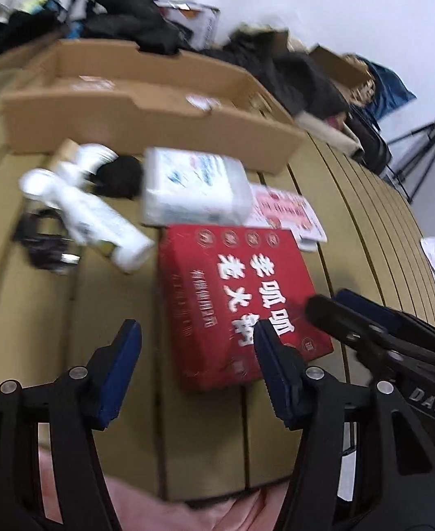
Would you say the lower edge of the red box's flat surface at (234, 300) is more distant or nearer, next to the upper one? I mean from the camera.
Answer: nearer
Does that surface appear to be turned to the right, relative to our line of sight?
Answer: yes
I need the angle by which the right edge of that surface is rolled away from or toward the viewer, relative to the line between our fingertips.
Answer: away from the viewer by 19°
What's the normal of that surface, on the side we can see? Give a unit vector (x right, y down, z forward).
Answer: x=0.41, y=-0.46, z=-0.79
